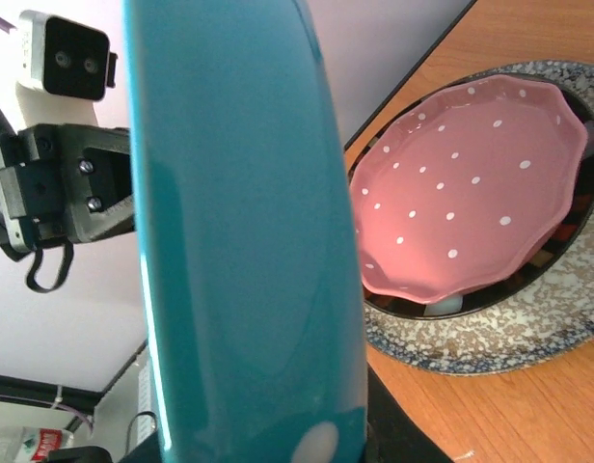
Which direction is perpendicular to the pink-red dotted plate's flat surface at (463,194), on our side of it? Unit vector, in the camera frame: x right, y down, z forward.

x=-0.73, y=-0.42, z=-0.55

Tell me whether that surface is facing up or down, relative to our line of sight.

Up

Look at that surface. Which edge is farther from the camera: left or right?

The left edge

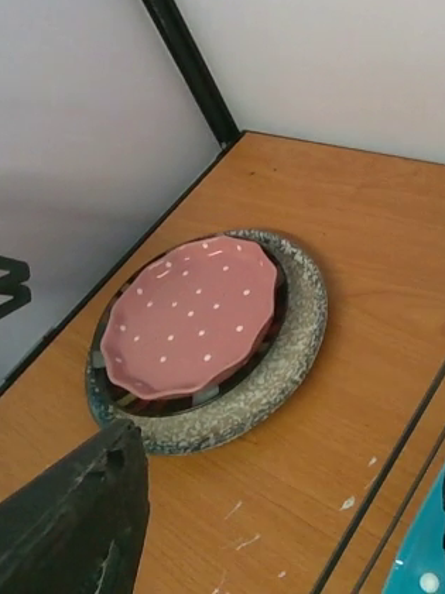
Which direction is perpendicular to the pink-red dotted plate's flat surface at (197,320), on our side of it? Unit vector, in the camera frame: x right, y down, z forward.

x=-0.44, y=-0.58, z=-0.68

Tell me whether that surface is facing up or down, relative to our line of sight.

Up

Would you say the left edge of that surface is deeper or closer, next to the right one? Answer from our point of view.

Deeper

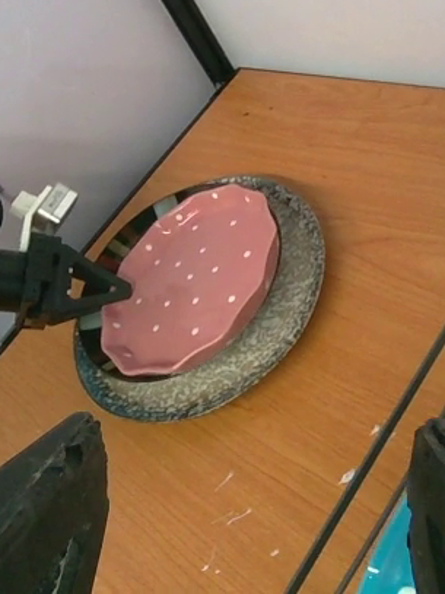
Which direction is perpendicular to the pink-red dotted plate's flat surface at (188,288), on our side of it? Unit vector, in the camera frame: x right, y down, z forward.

x=-0.48, y=-0.52, z=-0.71

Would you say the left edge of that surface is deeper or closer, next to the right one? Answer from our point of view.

Deeper

